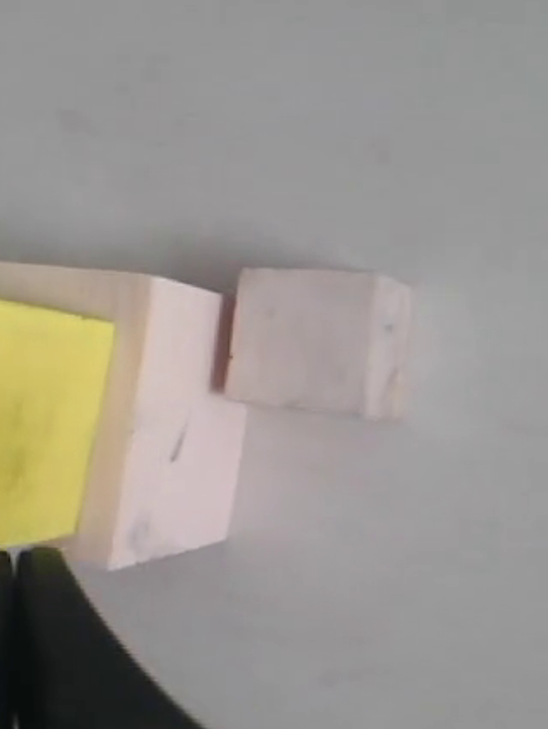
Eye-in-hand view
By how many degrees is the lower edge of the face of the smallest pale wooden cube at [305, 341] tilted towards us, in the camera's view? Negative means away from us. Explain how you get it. Normal (right, down, forward): [-0.29, -0.08, -0.95]
Result: 6
